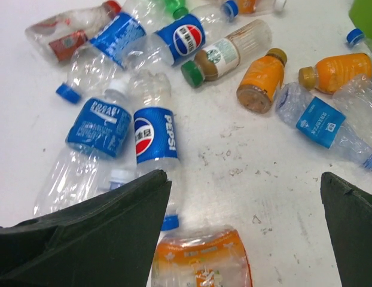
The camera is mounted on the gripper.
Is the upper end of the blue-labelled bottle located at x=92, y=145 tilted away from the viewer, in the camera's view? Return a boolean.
True
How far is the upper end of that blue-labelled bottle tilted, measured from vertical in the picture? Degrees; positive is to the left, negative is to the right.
-27
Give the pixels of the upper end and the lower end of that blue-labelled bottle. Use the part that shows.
x=127, y=78 and x=54, y=220
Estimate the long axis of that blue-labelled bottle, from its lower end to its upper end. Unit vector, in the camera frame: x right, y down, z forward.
x=0.32, y=-0.89, z=0.31
